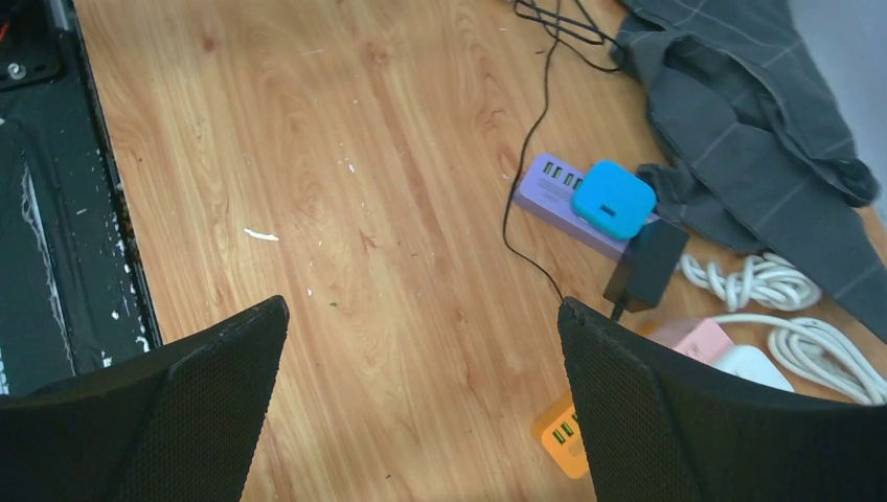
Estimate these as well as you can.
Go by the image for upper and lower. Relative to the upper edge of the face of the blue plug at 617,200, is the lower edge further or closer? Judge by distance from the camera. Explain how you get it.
Normal (right, down, forward): (0.02, -0.12, -0.99)
Result: Closer

